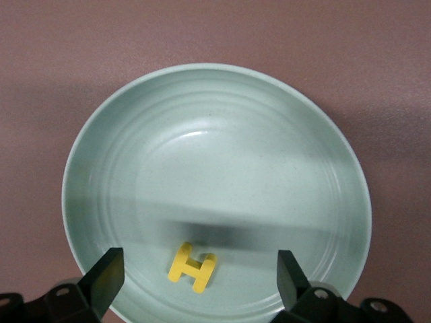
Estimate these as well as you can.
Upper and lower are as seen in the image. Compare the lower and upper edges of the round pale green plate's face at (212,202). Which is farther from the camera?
lower

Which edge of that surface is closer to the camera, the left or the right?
right

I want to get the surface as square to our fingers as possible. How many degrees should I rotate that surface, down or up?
turn it up by 7°

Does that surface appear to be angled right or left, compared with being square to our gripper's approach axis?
left

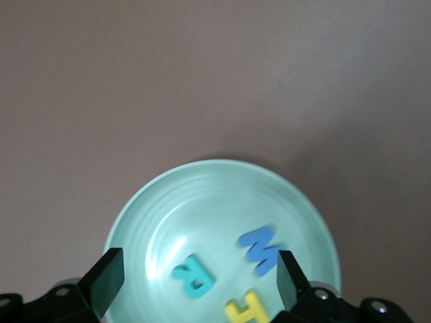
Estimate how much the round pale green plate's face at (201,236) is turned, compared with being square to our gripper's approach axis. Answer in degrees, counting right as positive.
-4

